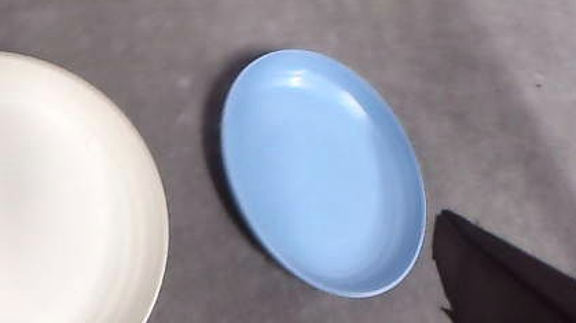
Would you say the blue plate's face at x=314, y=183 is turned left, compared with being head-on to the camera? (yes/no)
No.
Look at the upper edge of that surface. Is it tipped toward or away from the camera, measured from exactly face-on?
Away from the camera.
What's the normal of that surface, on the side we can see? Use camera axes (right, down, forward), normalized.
x=0.62, y=-0.33, z=-0.72
